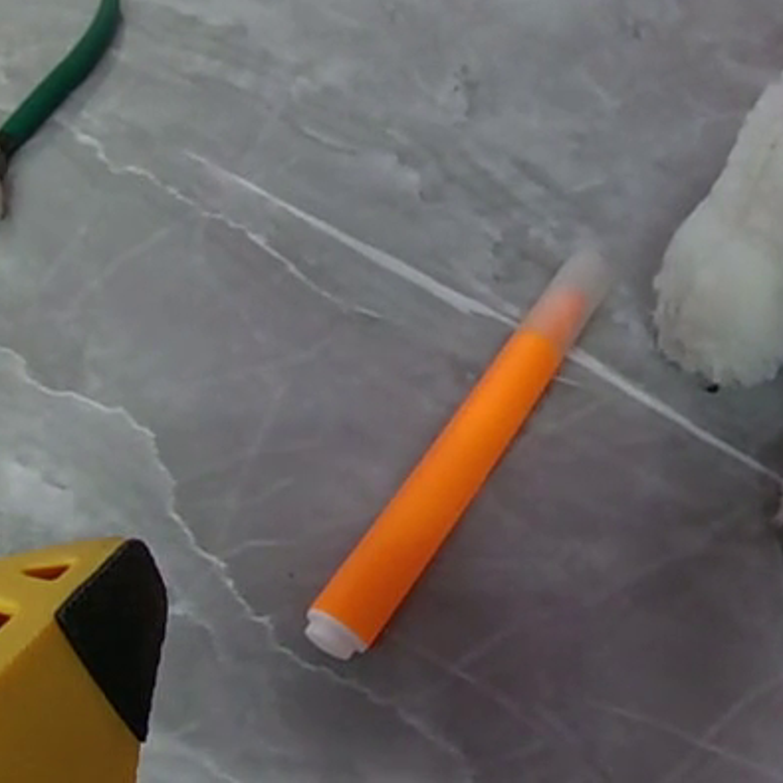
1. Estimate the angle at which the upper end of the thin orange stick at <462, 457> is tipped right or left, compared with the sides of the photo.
35 degrees right
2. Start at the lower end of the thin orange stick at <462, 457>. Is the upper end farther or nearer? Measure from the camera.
Farther
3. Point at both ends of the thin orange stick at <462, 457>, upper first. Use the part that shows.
<599, 255> and <322, 650>
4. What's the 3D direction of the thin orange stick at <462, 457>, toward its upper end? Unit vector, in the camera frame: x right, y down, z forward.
(0.56, -0.70, 0.44)
